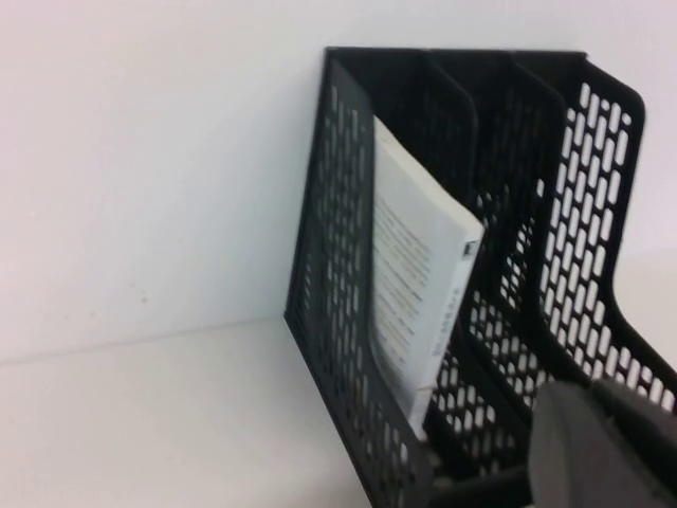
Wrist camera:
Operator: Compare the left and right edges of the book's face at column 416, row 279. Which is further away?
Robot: Left
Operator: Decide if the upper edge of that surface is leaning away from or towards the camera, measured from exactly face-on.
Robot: Towards
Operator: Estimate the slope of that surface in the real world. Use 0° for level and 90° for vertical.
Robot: 90°
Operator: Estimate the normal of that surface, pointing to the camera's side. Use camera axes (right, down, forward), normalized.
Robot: (-0.87, 0.18, -0.46)
